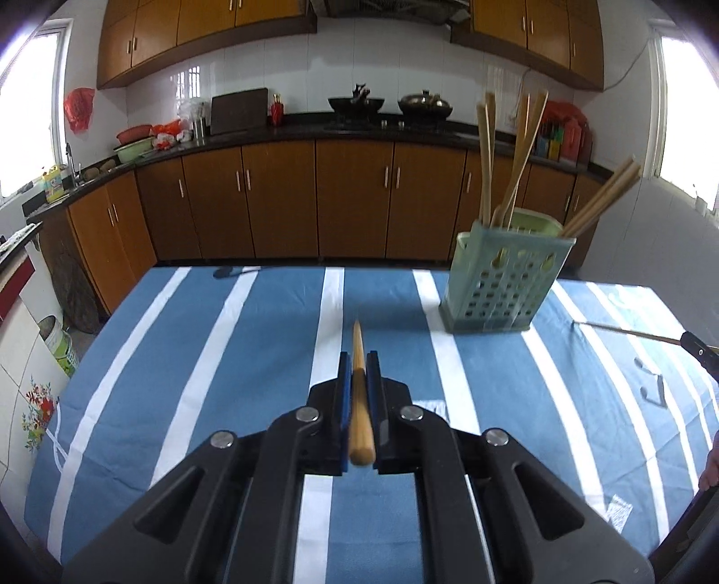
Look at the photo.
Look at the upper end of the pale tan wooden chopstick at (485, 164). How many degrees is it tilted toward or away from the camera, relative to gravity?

toward by 30 degrees

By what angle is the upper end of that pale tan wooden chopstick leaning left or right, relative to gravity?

left by 11 degrees

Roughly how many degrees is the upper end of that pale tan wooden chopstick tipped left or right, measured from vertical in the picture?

left by 2 degrees

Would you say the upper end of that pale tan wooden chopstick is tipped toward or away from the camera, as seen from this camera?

toward

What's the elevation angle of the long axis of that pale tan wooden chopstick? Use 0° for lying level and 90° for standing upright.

59 degrees

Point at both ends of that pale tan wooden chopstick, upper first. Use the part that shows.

(481, 103) and (485, 226)

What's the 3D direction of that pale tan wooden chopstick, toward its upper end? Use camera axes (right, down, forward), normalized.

[-0.32, -0.47, -0.82]

